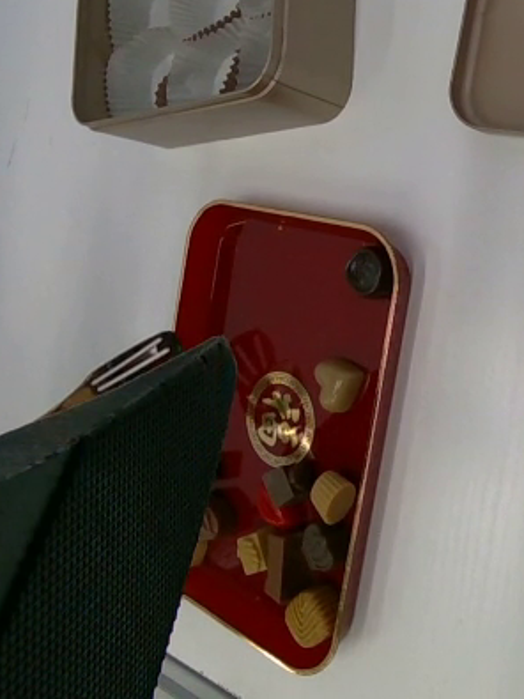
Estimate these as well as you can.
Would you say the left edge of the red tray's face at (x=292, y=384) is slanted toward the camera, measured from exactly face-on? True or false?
false

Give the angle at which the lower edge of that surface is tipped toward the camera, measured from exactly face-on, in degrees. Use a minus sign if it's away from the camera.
-3

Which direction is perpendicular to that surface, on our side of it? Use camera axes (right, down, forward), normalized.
[-0.74, 0.00, -0.68]

